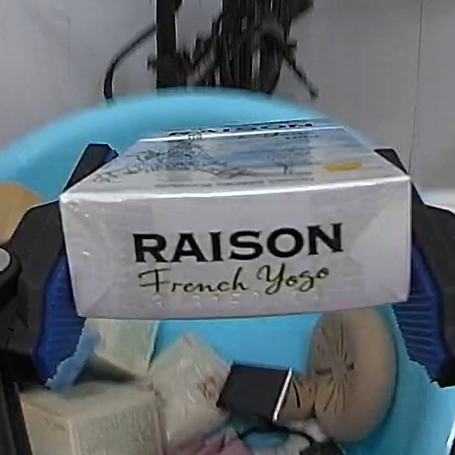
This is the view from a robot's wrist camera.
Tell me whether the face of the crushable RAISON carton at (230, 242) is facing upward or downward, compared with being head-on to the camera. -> downward
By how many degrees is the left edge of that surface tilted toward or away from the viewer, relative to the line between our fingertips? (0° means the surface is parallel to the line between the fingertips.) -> toward the viewer by 1°
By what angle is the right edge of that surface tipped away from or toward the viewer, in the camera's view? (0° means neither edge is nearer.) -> away from the viewer by 1°
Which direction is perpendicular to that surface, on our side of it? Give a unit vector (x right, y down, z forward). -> x=0.01, y=0.35, z=-0.94
